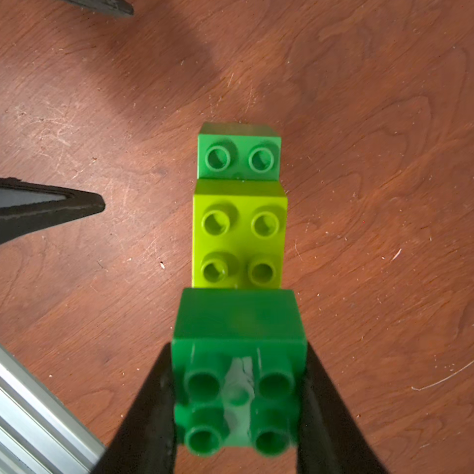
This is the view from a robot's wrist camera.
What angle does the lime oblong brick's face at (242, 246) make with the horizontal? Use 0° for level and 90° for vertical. 6 degrees
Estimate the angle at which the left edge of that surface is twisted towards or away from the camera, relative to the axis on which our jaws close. 0 degrees
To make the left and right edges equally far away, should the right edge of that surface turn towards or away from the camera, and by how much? 0 degrees
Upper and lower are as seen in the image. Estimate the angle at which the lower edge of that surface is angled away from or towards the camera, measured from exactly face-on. Away by 22 degrees
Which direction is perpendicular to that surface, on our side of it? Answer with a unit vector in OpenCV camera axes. [-0.02, 0.35, -0.94]
